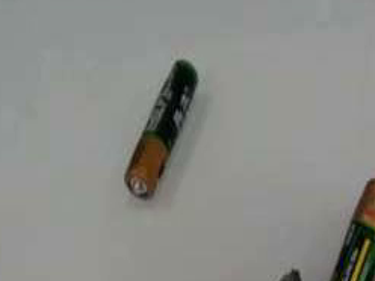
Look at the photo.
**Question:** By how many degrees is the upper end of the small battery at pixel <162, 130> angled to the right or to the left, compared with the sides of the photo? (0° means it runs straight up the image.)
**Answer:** right by 23°

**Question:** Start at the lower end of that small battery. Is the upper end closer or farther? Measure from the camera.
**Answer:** farther

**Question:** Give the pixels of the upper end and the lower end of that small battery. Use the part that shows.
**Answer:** <190, 63> and <135, 195>

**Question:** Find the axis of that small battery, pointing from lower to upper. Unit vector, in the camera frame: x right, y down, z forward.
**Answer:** (0.40, -0.74, 0.55)

